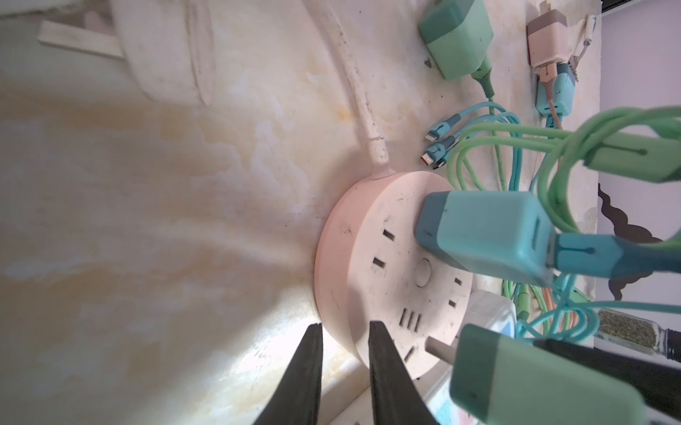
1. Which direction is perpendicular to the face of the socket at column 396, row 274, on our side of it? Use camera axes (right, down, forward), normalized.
x=0.55, y=0.06, z=-0.83
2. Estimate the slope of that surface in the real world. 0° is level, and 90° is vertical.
0°.
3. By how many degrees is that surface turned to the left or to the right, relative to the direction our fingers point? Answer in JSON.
{"direction": "right", "degrees": 36}
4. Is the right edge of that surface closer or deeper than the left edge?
Deeper.
